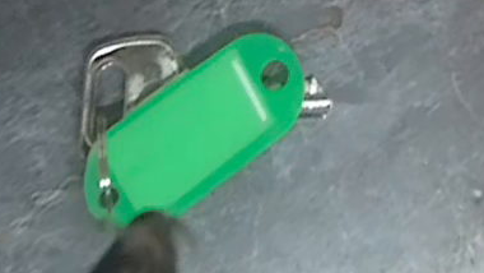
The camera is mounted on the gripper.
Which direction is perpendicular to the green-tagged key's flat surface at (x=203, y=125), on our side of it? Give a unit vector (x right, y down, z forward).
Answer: x=0.14, y=0.15, z=-0.98
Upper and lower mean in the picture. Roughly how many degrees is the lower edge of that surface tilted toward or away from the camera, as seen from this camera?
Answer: Away from the camera by 8°
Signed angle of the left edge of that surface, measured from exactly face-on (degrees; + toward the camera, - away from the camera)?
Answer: 6
